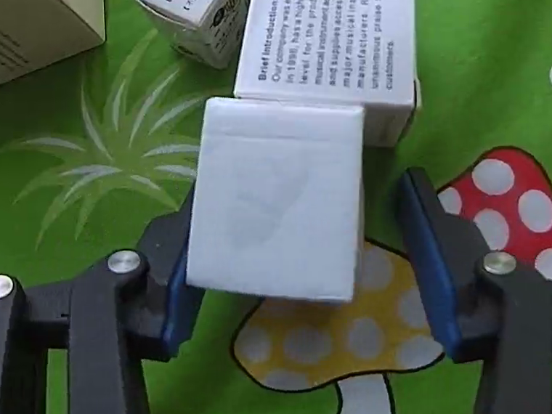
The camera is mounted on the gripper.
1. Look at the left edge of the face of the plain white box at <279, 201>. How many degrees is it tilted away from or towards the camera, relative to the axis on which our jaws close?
5° away from the camera
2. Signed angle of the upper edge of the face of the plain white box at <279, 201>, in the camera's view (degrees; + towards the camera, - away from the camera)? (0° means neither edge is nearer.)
-2
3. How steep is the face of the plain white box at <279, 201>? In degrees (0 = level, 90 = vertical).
2°
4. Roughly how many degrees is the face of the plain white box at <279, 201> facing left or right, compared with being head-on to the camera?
9° left
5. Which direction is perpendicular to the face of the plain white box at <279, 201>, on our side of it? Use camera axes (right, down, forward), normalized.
(-0.16, -0.02, -0.99)
